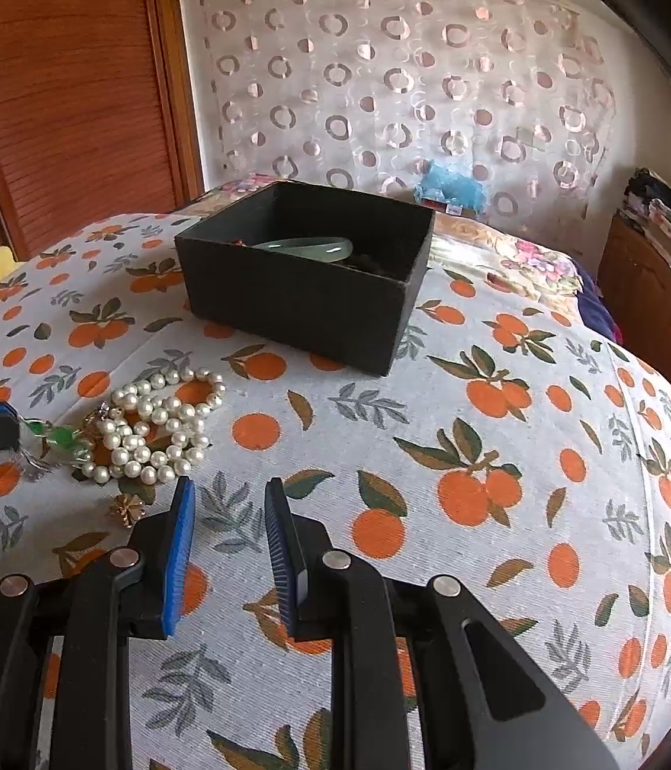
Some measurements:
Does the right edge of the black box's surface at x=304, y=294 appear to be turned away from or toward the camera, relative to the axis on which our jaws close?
toward the camera

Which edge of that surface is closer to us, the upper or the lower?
the upper edge

